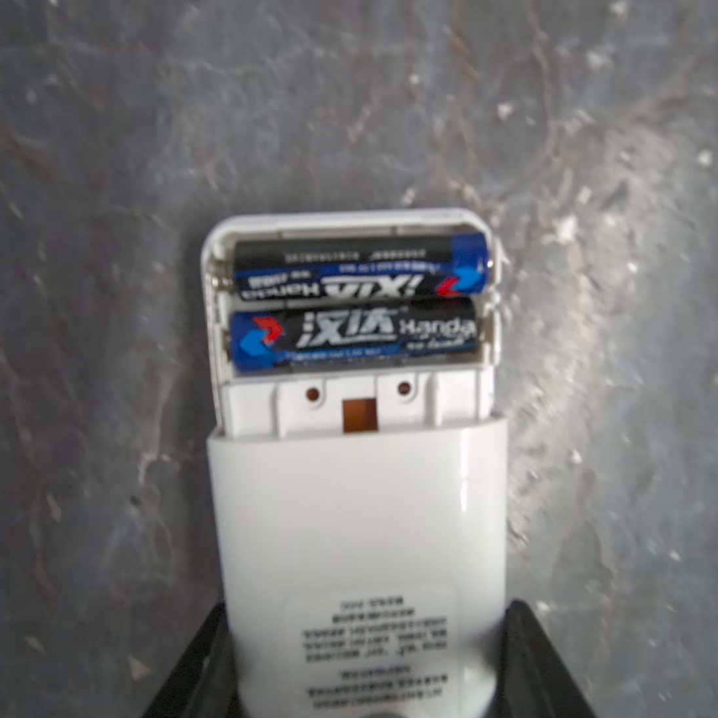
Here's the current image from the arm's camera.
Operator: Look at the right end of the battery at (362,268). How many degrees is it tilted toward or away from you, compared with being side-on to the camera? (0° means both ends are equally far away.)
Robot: Away by 6°
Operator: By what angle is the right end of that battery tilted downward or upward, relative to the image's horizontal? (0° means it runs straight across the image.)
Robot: Up by 1°
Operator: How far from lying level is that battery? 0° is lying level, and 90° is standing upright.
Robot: 3°
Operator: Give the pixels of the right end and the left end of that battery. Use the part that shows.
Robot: (491,267) and (233,270)
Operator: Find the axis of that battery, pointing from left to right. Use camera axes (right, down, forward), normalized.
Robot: [1.00, -0.03, 0.09]
